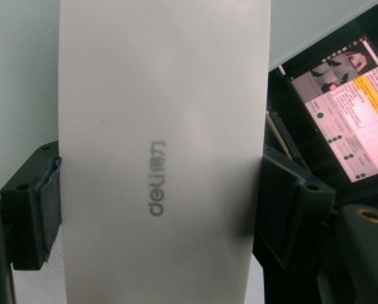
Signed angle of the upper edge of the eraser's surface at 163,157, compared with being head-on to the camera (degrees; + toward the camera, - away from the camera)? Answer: 5
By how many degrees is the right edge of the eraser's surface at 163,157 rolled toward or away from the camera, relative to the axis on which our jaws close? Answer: 2 degrees toward.
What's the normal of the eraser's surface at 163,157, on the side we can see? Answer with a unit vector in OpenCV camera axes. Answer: [0.19, 0.07, -0.98]
